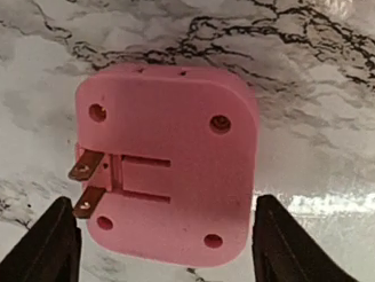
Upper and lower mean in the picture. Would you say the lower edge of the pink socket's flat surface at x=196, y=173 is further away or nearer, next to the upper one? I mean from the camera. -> further away
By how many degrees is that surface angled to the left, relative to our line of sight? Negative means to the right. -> 12
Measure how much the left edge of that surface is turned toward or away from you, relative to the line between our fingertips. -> away from me by 15 deg
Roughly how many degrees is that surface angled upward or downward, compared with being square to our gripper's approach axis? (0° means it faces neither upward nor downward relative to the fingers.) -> upward by 20 deg
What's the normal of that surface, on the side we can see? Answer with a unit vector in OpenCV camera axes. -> [-0.20, 0.39, -0.90]
